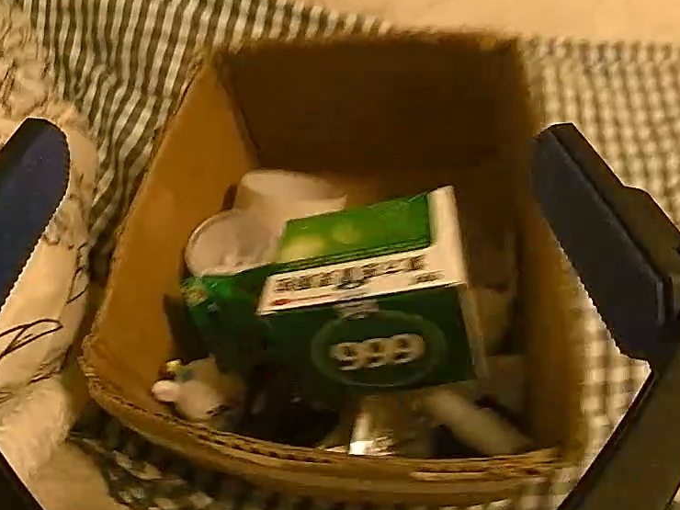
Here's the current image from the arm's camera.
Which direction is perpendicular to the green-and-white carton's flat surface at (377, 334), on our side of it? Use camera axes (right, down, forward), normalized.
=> x=-0.16, y=0.65, z=-0.74
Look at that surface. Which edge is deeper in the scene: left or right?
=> left
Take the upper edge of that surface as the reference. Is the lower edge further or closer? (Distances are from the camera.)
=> further
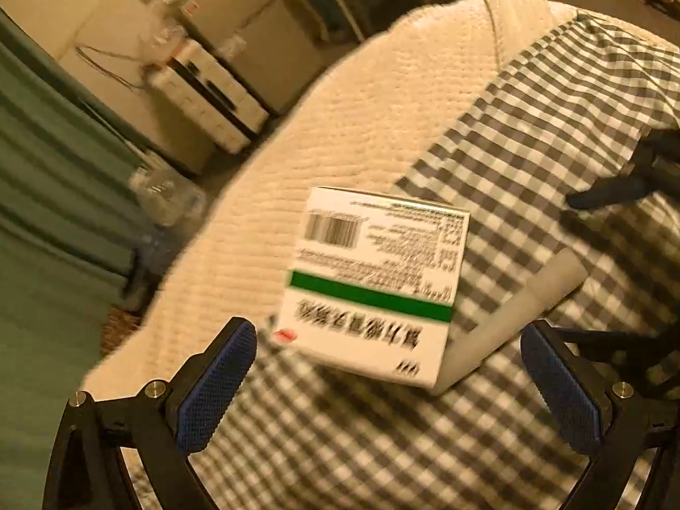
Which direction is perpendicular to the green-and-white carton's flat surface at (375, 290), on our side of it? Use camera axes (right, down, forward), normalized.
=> x=-0.24, y=-0.17, z=-0.96
